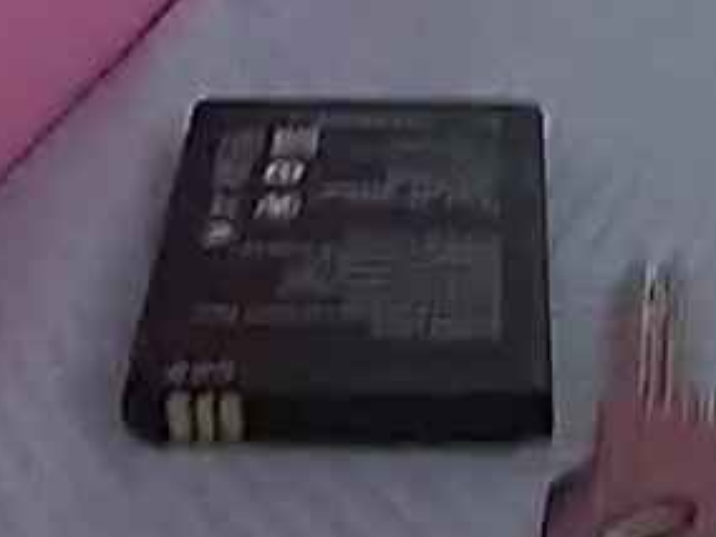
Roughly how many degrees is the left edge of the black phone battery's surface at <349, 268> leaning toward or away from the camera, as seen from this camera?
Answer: Away from the camera by 5°
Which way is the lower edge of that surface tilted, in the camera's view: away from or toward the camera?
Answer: Toward the camera
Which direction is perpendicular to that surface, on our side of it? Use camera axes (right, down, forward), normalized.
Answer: x=-0.05, y=-0.79, z=-0.61
